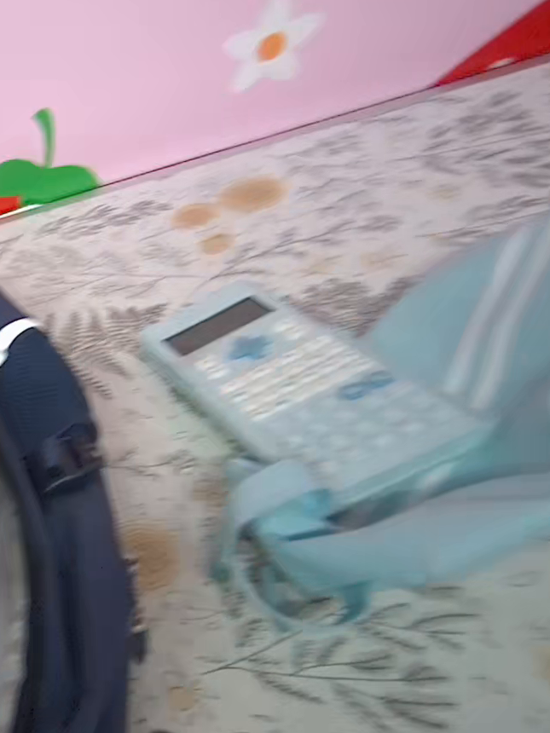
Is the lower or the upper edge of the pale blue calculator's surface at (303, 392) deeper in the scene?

upper

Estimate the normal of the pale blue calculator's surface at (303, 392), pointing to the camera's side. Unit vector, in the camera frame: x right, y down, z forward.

x=-0.07, y=-0.75, z=-0.66

